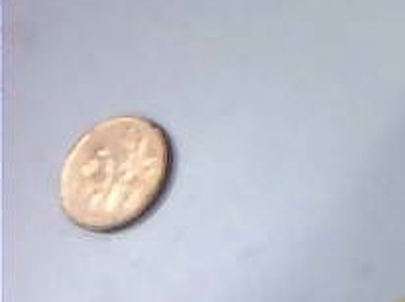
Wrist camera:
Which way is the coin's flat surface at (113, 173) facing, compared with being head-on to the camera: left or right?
Left

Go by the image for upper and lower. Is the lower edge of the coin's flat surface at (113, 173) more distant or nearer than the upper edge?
Nearer

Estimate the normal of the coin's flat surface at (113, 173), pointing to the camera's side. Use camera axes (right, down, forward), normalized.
(-0.59, -0.31, -0.75)

